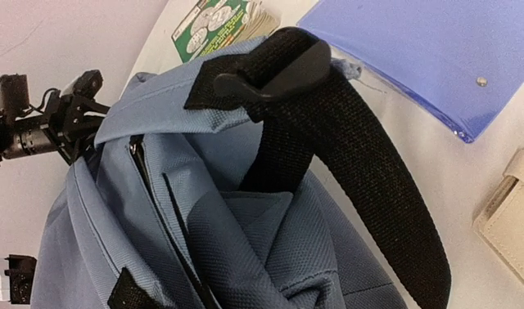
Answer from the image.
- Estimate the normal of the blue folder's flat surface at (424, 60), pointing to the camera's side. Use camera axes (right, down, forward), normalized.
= [-0.63, -0.37, -0.68]
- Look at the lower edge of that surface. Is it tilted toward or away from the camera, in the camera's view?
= toward
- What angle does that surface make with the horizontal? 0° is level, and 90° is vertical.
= 4 degrees
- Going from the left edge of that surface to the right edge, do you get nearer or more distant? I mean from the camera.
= nearer
